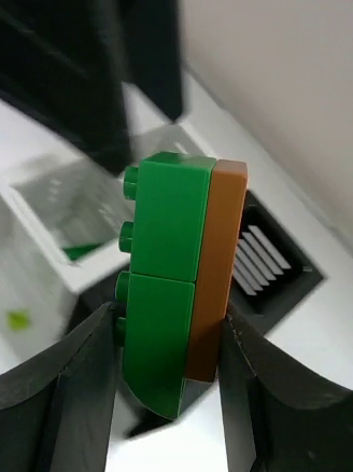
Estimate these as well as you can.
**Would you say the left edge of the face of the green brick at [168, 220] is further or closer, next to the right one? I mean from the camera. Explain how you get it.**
Normal (right, down, forward): [-0.18, 0.27, -0.95]
Result: further

